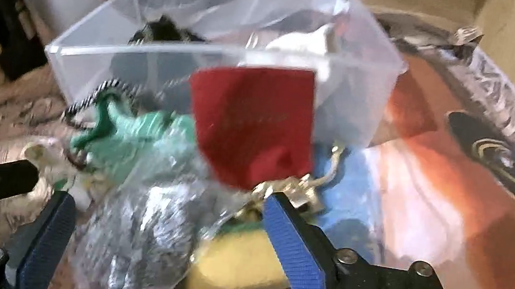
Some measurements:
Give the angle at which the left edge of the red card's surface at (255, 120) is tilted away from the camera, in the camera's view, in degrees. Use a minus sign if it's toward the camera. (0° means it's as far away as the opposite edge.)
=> -27
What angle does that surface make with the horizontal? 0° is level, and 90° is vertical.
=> 63°
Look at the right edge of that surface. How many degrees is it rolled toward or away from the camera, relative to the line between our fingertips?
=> away by 10°
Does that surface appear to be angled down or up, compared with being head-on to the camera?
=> down
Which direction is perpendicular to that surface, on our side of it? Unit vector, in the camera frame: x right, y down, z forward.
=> (0.45, 0.23, -0.86)
